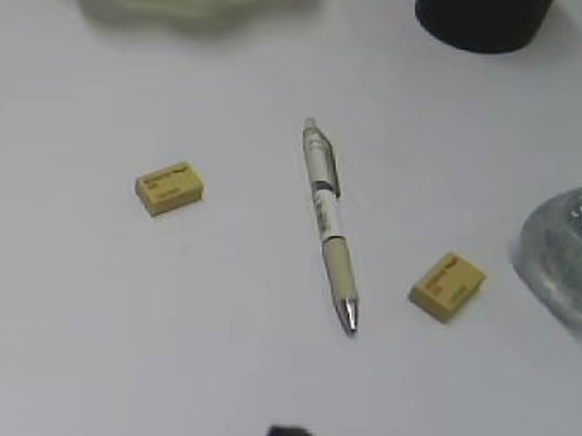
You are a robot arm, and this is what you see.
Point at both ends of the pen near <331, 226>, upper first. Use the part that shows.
<312, 118> and <350, 335>
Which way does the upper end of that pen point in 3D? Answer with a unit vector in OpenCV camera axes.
(-0.10, -0.75, 0.65)
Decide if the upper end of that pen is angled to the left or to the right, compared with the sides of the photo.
To the left
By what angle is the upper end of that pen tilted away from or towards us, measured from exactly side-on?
41 degrees away from us
